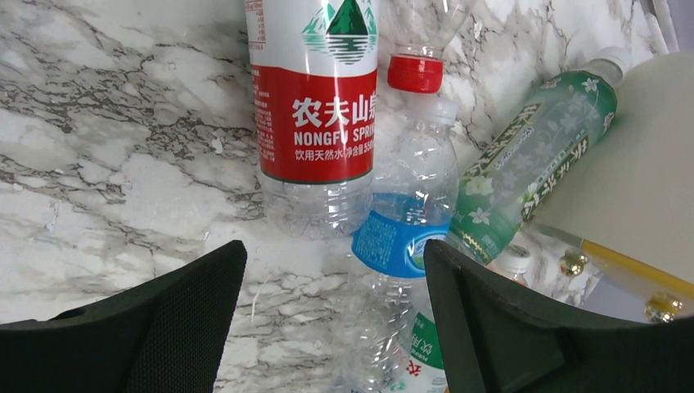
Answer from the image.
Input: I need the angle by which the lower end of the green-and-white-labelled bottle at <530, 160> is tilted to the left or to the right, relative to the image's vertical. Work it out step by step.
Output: Ends: lower <459, 250>; upper <619, 47>
Result: 38 degrees left
